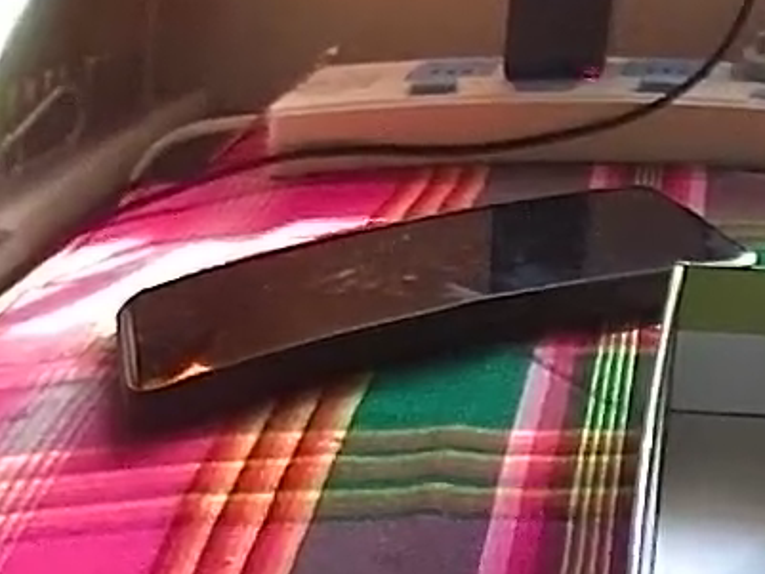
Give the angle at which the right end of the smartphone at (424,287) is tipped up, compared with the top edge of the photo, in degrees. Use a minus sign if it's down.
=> 13
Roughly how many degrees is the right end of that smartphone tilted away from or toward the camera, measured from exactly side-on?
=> 15° away
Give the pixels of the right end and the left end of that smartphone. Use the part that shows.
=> (742,236) and (116,375)
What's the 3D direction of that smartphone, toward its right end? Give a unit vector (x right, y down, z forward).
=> x=0.96, y=-0.17, z=0.22
